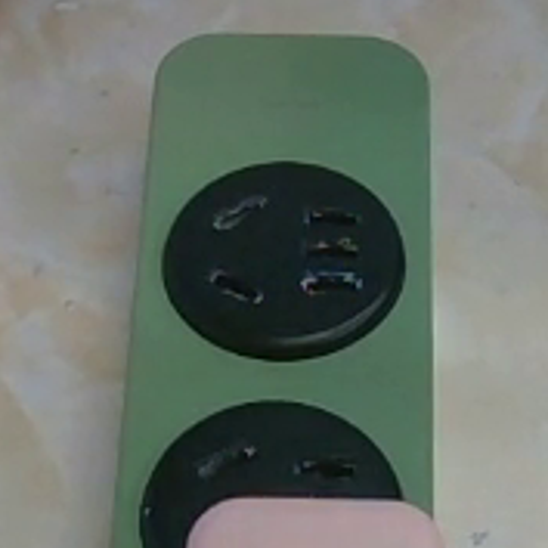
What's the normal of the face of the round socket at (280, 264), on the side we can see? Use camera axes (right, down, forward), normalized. [-0.03, -0.68, -0.73]
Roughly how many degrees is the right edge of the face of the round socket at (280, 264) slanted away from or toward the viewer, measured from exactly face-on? 2° toward.
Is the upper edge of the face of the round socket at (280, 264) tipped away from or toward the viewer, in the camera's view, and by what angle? 43° away.
